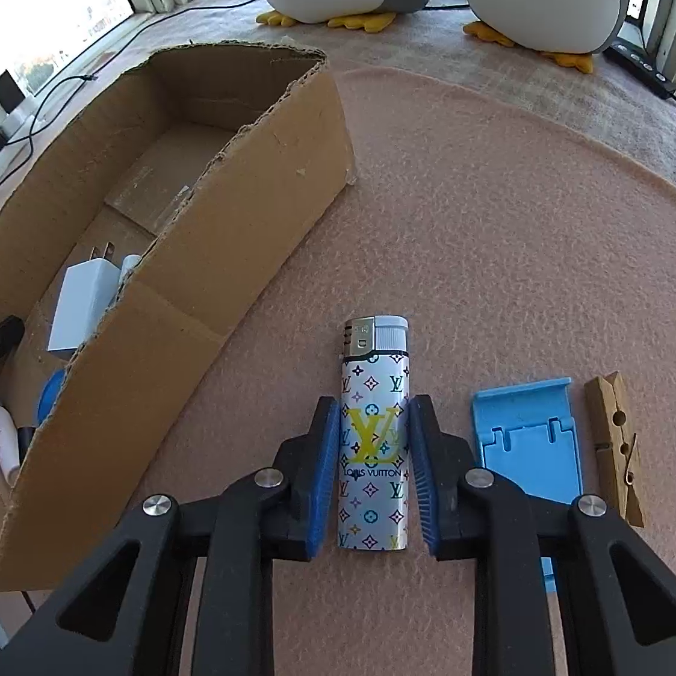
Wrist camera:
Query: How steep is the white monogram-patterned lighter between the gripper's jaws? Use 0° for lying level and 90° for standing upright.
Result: 4°
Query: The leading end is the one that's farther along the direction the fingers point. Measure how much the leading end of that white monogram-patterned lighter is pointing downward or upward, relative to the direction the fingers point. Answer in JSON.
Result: {"direction": "up", "degrees": 56}
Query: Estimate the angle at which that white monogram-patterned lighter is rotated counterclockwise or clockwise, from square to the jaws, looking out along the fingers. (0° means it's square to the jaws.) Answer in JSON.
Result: {"direction": "none", "degrees": 0}
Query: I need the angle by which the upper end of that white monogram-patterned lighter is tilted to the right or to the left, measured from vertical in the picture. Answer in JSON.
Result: {"direction": "none", "degrees": 0}
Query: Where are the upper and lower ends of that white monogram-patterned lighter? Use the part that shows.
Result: (374,315) and (372,550)
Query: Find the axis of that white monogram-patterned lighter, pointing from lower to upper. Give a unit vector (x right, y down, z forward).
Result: (0.03, -0.97, 0.25)
